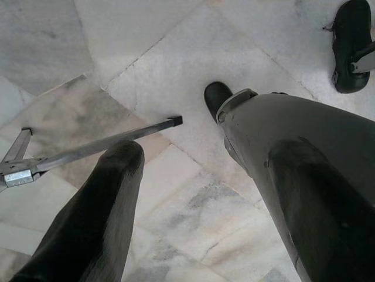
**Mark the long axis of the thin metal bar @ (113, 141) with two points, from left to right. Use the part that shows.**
(31, 168) and (182, 119)

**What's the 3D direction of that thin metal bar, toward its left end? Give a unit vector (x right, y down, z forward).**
[-0.61, 0.27, -0.75]

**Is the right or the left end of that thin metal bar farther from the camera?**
Right.

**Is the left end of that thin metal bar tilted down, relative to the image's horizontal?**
Yes.

